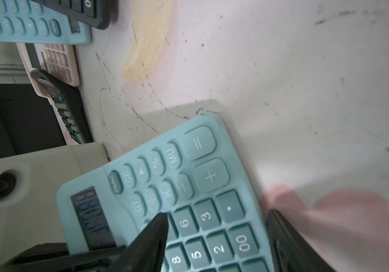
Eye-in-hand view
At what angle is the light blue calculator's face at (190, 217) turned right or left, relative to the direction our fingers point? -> 15 deg left
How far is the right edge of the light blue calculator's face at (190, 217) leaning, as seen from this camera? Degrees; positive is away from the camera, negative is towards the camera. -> -26
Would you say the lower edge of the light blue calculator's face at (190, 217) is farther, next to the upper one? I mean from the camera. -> Yes
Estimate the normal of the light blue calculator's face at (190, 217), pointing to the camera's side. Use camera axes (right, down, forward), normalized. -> [-0.38, 0.08, -0.92]
